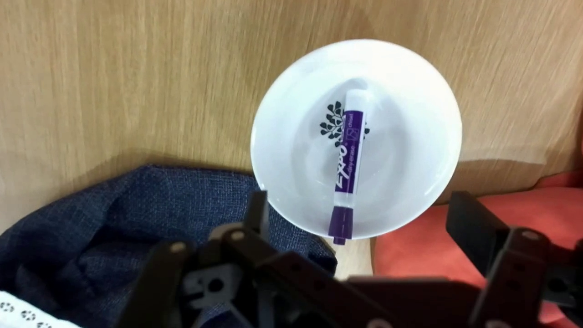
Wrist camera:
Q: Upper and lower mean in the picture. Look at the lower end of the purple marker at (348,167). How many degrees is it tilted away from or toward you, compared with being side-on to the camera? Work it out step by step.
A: Ends: lower (338,244); upper (358,89)
Axis, upper to lower (right, down, forward): [-0.13, 0.99, 0.02]
Result: 0°
